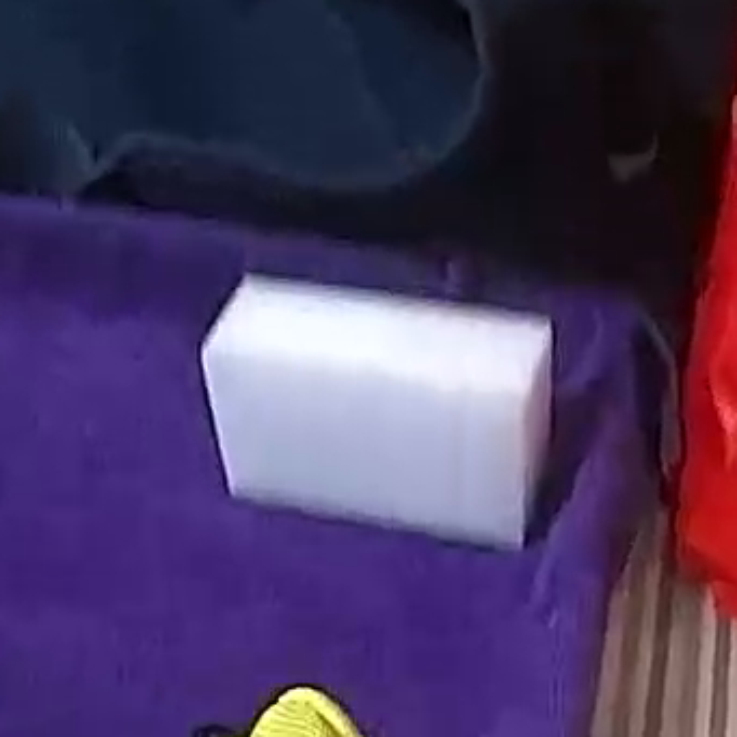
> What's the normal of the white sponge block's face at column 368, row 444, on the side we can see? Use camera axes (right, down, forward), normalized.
(-0.33, 0.57, -0.76)
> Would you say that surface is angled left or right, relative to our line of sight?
left
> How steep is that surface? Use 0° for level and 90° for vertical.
89°
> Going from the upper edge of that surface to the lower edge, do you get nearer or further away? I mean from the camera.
further away
